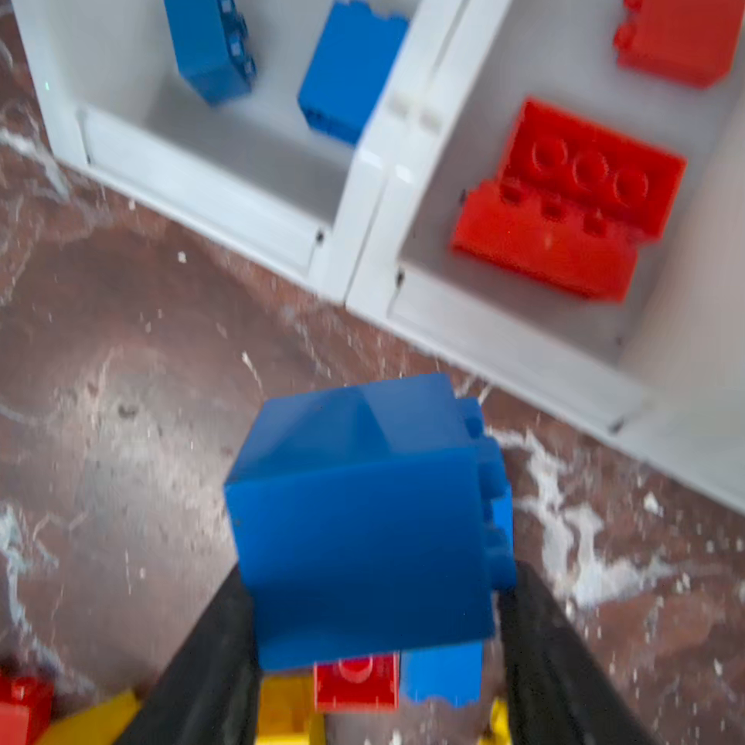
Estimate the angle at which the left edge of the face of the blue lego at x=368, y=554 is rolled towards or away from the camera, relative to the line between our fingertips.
0 degrees.

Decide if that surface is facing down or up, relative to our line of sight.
Down.

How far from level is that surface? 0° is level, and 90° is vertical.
11 degrees.

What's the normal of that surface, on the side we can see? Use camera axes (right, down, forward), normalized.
[0.00, 0.33, -0.94]

